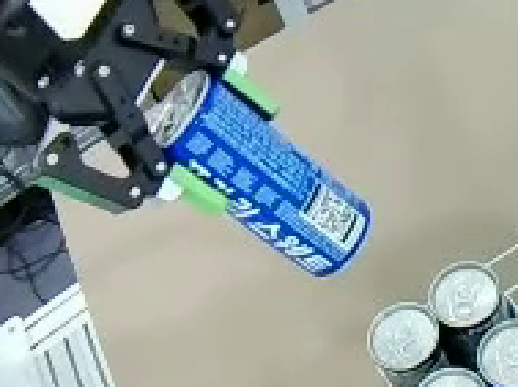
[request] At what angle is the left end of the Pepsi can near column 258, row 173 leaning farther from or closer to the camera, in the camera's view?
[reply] 25 degrees closer
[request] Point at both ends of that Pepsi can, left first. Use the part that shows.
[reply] column 164, row 91 and column 354, row 255
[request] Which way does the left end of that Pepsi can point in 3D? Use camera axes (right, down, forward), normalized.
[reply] x=-0.70, y=-0.57, z=-0.43
